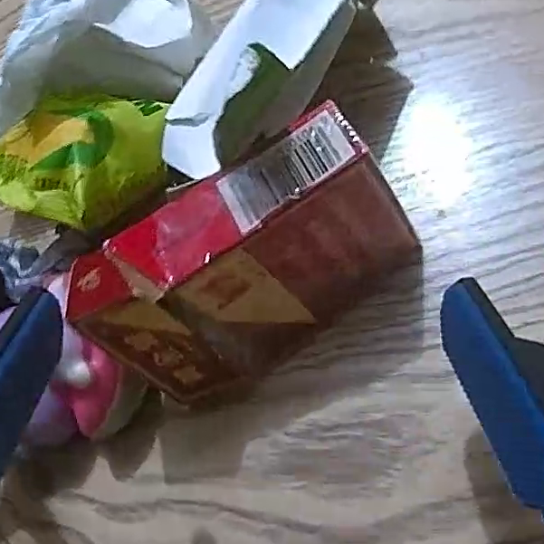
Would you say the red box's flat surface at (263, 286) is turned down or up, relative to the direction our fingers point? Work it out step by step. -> Normal (right, down, forward): [0.37, 0.66, -0.66]
Fingers: [-0.03, -0.46, 0.89]
Result: down
